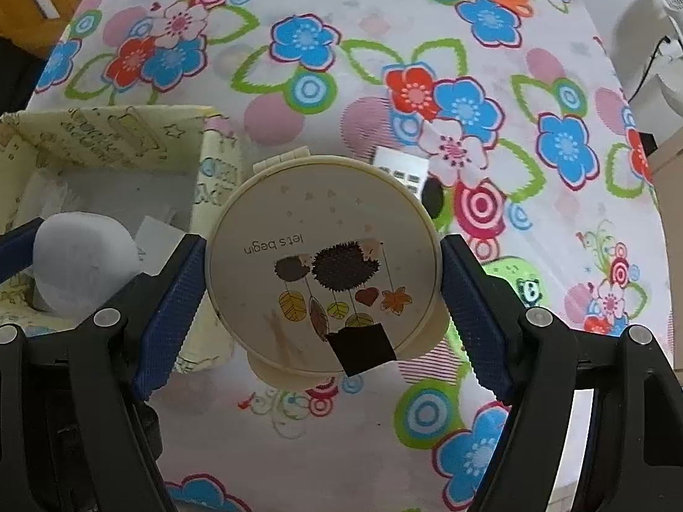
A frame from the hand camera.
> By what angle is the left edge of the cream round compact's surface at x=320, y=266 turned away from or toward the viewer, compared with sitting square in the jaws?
Away from the viewer by 2 degrees.
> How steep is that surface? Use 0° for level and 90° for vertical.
26 degrees.
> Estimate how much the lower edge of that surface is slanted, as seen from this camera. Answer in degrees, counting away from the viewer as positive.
17
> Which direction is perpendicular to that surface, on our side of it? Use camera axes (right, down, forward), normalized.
(0.01, 0.27, -0.96)
